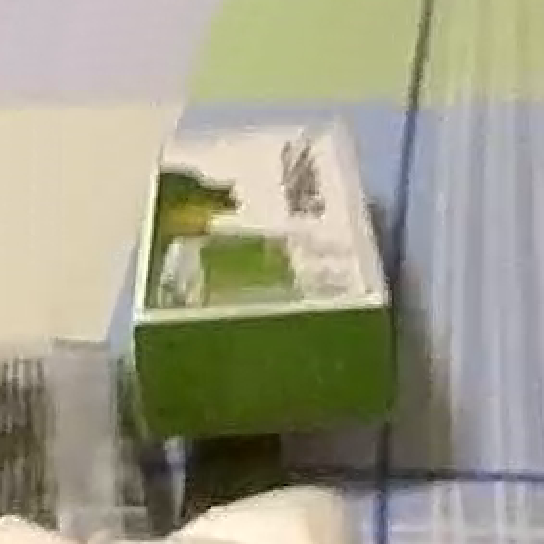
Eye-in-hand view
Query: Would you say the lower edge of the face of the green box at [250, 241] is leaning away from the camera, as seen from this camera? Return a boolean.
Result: False
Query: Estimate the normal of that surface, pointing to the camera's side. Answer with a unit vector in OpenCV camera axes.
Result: x=-0.07, y=-0.89, z=-0.44
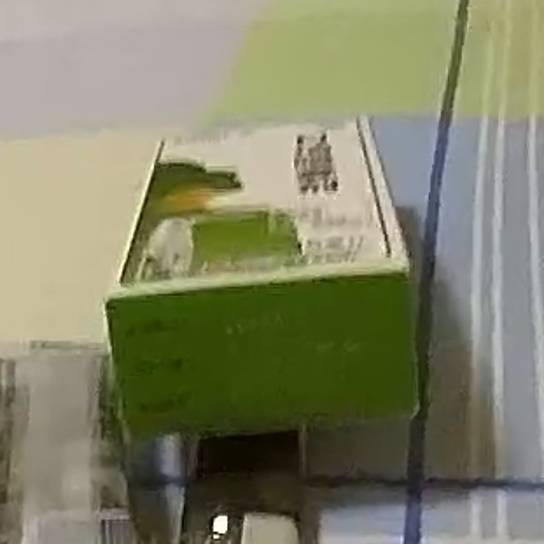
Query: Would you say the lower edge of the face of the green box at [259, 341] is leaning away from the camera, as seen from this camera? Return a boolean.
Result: True
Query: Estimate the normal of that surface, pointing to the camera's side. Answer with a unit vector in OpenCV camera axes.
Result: x=-0.02, y=0.30, z=-0.96
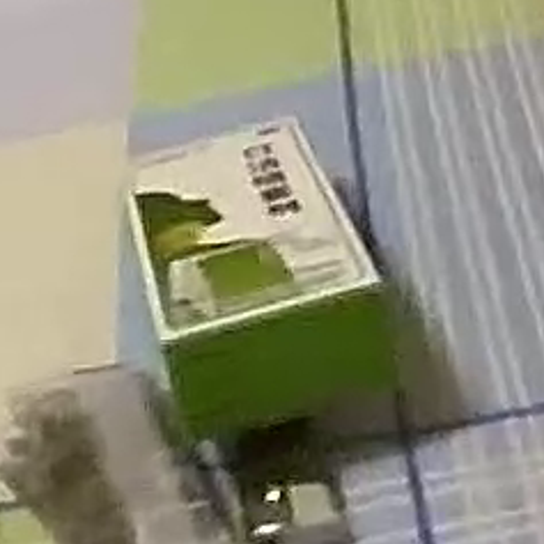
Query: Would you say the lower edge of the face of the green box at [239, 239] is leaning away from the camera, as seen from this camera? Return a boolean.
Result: False
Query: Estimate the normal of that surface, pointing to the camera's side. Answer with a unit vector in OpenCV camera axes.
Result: x=-0.21, y=-0.85, z=-0.48
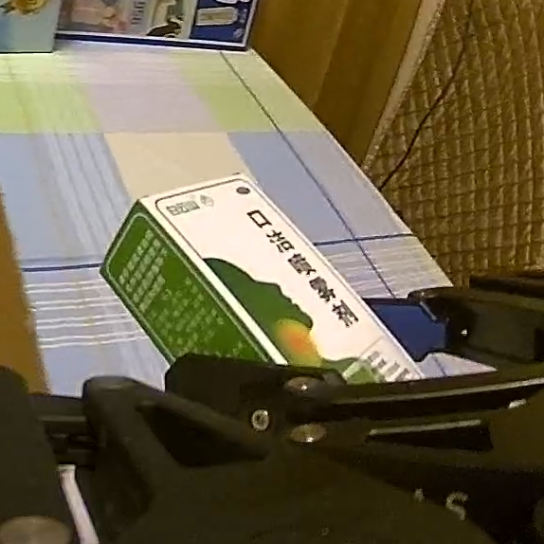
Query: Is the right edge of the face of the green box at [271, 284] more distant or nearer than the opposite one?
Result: More distant
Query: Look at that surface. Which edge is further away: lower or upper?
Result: Upper
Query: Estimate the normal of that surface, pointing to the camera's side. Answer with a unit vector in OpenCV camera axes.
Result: x=0.51, y=-0.67, z=-0.54
